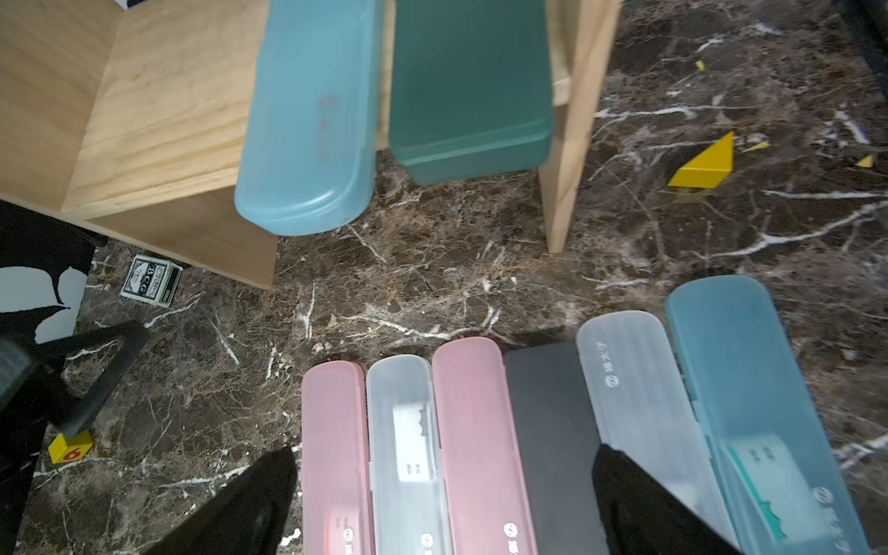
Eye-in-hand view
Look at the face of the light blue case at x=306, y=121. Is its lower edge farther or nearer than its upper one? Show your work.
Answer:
Normal (right, down, forward): x=-0.28, y=-0.28, z=-0.92
Result: nearer
